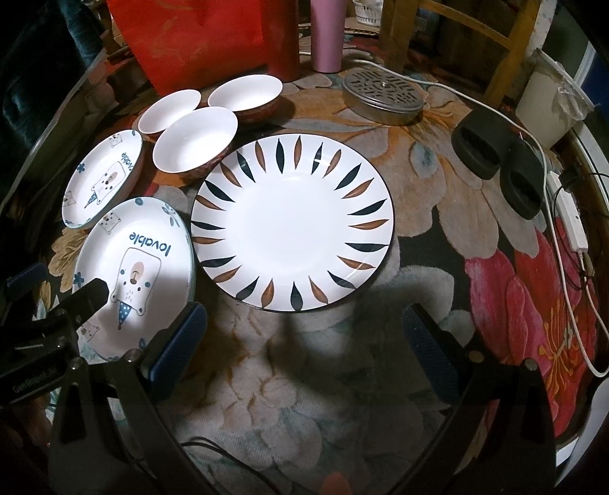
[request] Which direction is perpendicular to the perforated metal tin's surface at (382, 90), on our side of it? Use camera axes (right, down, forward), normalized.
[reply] (-0.01, -0.40, -0.92)
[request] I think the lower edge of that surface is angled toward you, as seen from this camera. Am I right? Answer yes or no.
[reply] yes
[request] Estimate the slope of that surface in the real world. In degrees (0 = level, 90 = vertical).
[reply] 2°
